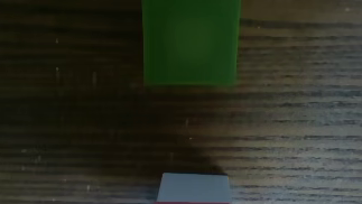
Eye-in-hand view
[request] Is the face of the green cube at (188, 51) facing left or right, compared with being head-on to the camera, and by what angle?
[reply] 0°
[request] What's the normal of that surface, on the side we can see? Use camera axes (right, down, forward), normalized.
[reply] x=-0.02, y=0.14, z=-0.99
